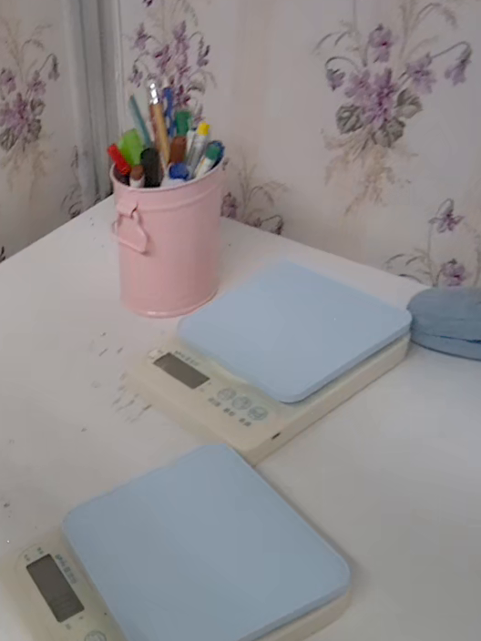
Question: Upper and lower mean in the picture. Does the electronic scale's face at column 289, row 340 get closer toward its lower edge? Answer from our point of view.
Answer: Yes.

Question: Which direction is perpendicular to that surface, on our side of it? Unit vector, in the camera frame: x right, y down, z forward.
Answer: [0.01, -0.81, -0.58]

